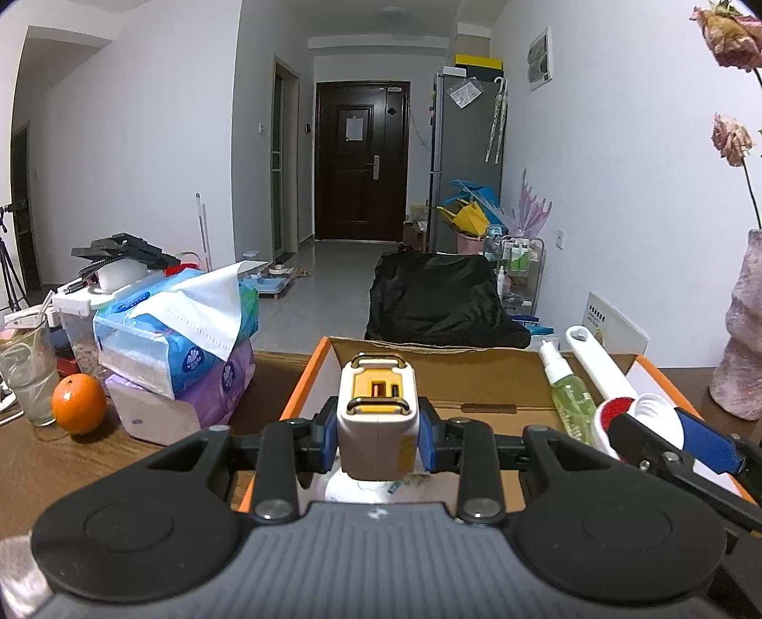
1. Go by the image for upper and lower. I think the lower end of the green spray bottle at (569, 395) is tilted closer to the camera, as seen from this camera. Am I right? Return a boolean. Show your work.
Ends: lower (591, 451); upper (544, 340)
Axis, upper to lower (right, down, forward): x=0.20, y=0.78, z=-0.60
Result: True
